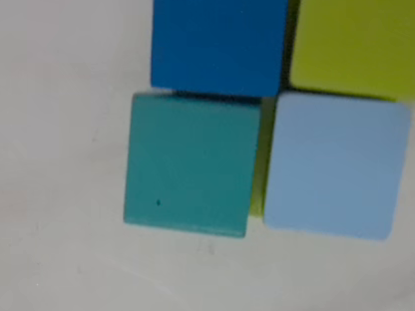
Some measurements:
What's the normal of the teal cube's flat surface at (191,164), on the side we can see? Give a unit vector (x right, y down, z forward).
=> x=-0.10, y=0.12, z=-0.99
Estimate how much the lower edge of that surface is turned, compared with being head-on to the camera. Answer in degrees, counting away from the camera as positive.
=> 8
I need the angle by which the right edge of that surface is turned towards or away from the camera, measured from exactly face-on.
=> towards the camera by 7°
